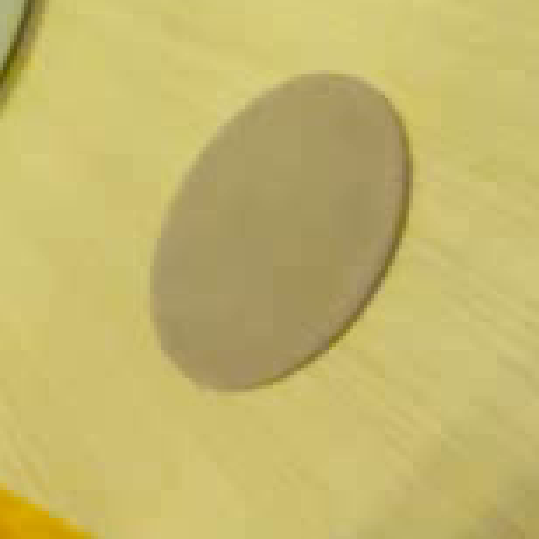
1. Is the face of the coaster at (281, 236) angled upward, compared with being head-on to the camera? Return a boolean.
True
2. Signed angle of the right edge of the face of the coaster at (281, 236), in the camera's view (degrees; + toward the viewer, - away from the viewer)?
51
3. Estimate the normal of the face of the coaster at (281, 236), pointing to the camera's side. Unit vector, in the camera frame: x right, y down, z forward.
[-0.73, -0.32, -0.60]
